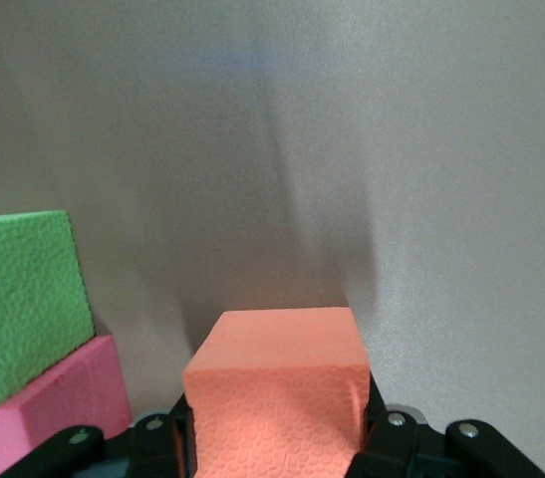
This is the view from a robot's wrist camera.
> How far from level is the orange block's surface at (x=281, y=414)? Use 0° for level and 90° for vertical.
4°.
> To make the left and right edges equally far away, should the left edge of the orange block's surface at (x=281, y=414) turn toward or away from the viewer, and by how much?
Turn it 4° toward the viewer.
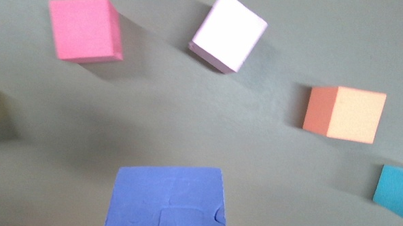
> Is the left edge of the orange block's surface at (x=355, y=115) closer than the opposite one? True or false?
True.
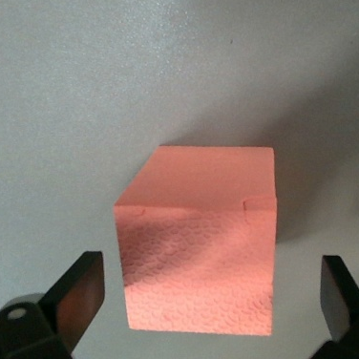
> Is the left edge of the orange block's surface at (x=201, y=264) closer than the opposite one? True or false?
False.
